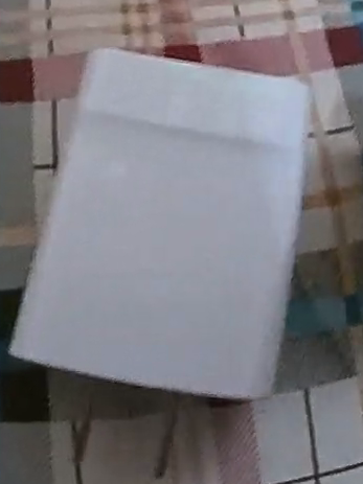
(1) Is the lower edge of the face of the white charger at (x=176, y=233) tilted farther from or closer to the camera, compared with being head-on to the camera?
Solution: Closer
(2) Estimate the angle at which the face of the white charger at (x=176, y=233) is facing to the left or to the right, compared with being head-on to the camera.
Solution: 5 degrees right
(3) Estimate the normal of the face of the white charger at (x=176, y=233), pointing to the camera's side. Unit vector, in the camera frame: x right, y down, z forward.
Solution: [0.10, -0.14, -0.99]
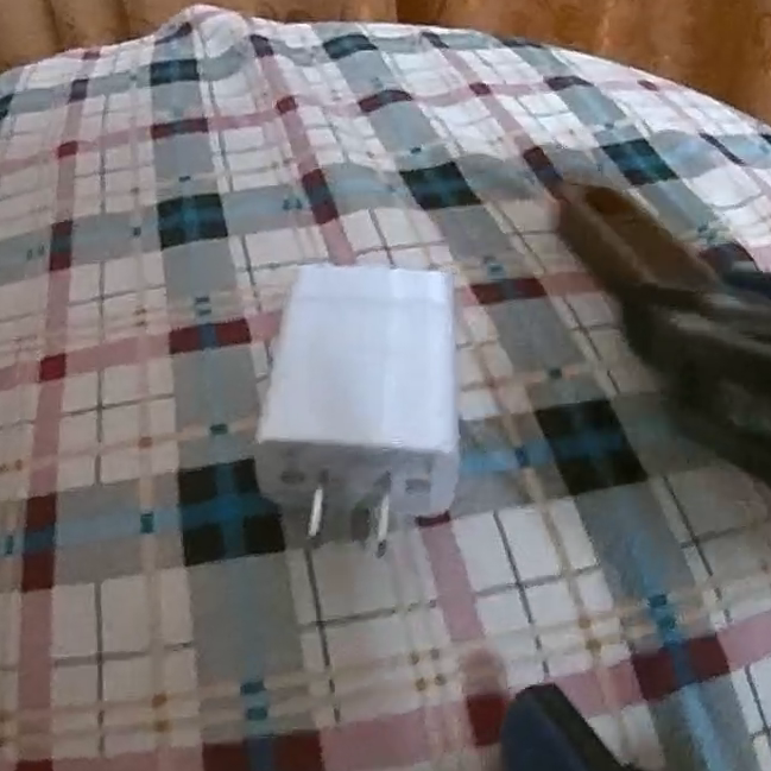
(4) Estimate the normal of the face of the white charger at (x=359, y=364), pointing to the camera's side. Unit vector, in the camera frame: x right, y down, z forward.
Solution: [0.04, -0.65, -0.76]
